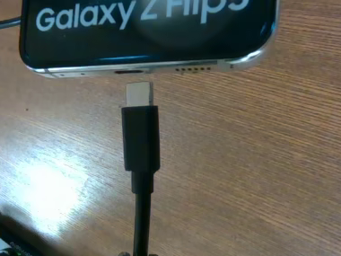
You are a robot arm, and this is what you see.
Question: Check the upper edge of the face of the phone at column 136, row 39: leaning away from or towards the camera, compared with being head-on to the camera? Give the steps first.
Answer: Normal (right, down, forward): [-0.24, -0.08, -0.97]
Result: Away

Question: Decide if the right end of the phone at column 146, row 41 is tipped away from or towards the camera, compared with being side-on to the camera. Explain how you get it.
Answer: Ends: right column 275, row 40; left column 18, row 42
Axis, left to right (right, down, forward): [0.96, 0.09, -0.25]
Result: Towards

